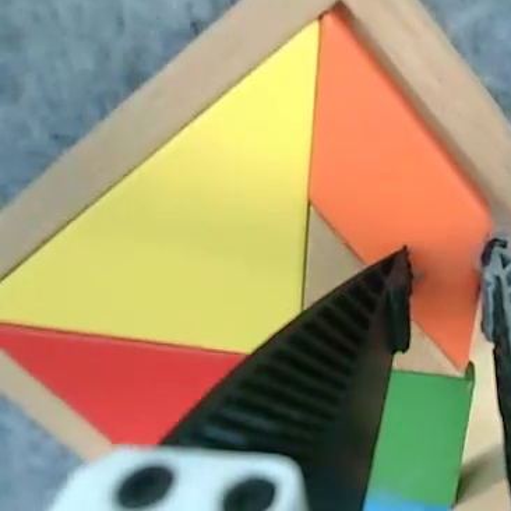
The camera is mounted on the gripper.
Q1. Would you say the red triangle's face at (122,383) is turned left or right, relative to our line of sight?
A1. left

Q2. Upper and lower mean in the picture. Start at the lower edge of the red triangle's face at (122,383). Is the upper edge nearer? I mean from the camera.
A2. yep

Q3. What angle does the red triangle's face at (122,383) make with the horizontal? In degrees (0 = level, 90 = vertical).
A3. 1°

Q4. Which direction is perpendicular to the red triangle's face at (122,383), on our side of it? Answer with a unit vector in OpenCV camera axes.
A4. x=-0.29, y=0.47, z=-0.83

